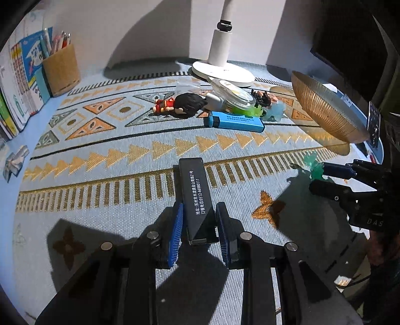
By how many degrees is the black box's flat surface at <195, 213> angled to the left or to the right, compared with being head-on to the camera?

to the right by 2°

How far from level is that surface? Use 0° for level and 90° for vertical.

5°

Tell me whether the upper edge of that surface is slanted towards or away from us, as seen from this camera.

away from us

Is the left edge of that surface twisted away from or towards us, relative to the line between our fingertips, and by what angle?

towards us by 2°

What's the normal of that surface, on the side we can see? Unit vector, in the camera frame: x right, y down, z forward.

(0.06, -0.63, -0.78)

